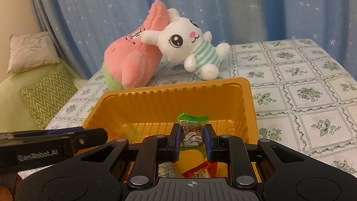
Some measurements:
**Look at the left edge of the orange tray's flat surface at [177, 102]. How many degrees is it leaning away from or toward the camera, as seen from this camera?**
17 degrees away.

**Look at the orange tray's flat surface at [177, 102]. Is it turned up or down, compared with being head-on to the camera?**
Down.

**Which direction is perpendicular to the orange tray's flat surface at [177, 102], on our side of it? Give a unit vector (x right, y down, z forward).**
(-0.25, 0.47, -0.85)

